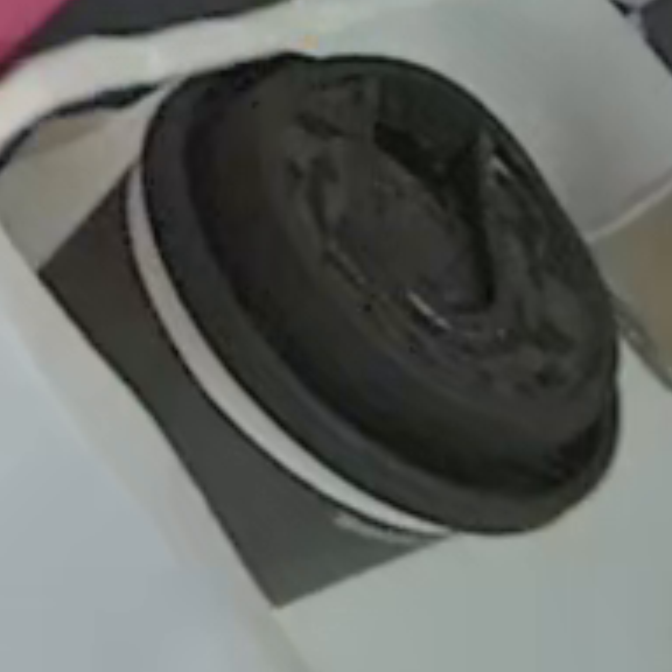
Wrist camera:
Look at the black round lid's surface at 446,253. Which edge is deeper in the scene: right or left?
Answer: The right edge
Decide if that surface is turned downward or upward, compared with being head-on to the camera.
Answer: Up
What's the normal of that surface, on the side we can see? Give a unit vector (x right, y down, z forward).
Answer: x=0.70, y=-0.39, z=-0.60
